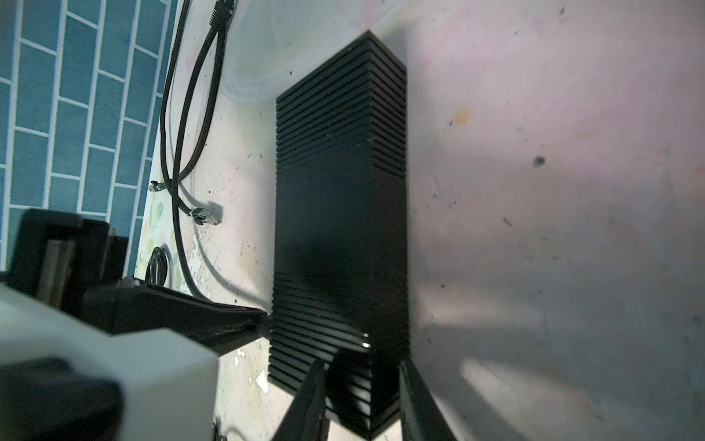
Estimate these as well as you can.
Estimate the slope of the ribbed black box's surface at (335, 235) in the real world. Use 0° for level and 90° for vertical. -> 2 deg
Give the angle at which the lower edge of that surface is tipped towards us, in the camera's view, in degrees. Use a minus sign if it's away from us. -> 6
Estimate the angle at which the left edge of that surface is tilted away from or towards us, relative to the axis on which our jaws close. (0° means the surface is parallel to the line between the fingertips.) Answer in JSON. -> {"direction": "away", "degrees": 39}
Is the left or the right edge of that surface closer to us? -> right
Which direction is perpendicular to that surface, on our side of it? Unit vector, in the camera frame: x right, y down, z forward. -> (-0.64, -0.11, -0.76)
